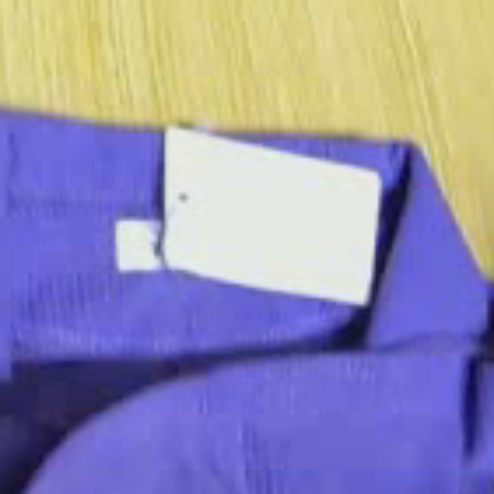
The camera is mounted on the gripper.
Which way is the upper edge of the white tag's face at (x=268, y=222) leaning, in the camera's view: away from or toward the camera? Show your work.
Normal (right, down, forward): (0.57, -0.21, -0.79)
Result: Away.
